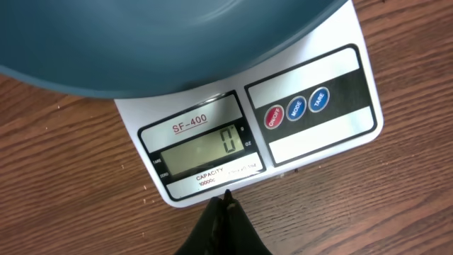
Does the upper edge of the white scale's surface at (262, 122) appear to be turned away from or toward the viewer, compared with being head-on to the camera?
Toward the viewer
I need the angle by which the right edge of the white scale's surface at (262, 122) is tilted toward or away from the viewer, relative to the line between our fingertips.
Toward the viewer by 1°
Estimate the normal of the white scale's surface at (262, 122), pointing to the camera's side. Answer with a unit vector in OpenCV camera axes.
(-0.03, 0.23, -0.97)
